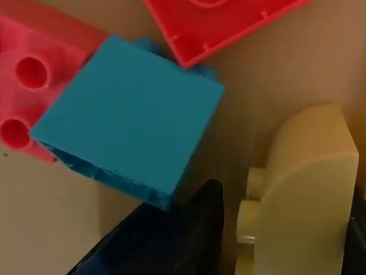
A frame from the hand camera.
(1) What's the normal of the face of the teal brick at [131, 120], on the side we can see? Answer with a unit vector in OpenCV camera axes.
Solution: x=-0.01, y=-0.19, z=-0.98
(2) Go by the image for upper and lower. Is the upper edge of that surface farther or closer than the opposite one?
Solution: Farther.
